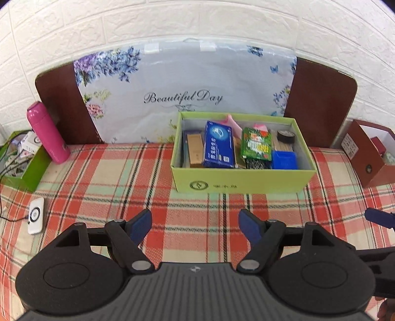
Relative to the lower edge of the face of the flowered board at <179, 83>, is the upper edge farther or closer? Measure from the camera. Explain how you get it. Normal (right, down, forward): x=-0.01, y=0.75, z=-0.66
Result: Closer.
